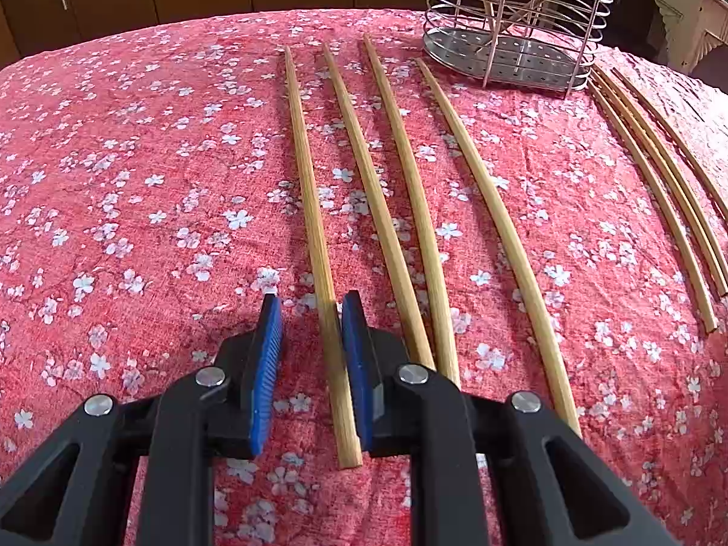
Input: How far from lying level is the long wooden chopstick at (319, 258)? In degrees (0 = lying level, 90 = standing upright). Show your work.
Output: Ends: lower (351, 467); upper (286, 47)
Axis, upper to lower (right, down, forward): (0.20, 0.85, -0.49)
Up: (0.08, -0.52, -0.85)
Result: 0 degrees
